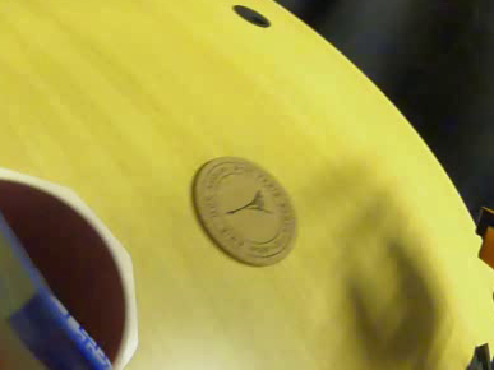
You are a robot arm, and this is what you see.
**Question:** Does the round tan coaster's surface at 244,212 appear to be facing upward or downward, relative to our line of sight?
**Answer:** up

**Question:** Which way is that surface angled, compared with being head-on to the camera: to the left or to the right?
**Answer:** right

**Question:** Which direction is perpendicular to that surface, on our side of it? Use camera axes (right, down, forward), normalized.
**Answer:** [0.57, -0.51, -0.65]

